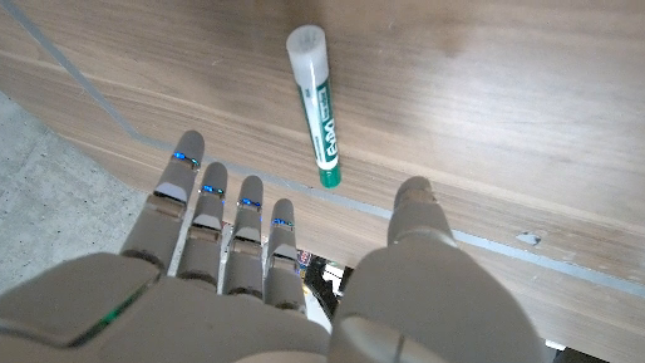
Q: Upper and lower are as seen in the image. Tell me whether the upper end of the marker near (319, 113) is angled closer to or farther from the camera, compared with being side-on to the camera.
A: Closer.
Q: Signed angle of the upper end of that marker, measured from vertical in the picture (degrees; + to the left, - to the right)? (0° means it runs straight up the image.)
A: 10
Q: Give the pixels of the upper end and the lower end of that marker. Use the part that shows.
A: (303, 25) and (332, 187)
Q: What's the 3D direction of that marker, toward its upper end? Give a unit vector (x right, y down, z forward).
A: (-0.14, -0.52, -0.84)
